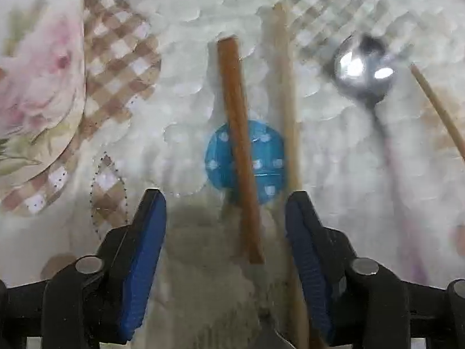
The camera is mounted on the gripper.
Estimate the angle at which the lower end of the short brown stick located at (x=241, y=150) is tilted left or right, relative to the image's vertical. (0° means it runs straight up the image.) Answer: Right by 8 deg.
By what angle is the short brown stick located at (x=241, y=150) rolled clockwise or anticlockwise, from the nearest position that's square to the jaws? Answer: Anticlockwise by 9 deg.
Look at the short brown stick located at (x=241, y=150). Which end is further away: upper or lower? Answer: Upper.
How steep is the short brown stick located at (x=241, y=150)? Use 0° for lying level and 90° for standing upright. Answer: 1 deg.
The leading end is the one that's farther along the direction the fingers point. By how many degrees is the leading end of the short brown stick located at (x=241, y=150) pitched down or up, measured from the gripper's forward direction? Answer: Up by 49 deg.
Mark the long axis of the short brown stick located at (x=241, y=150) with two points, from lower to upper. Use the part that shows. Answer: (x=256, y=263) and (x=225, y=37)
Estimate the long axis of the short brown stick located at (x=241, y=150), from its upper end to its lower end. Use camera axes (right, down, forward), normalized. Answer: [0.12, 0.96, -0.27]
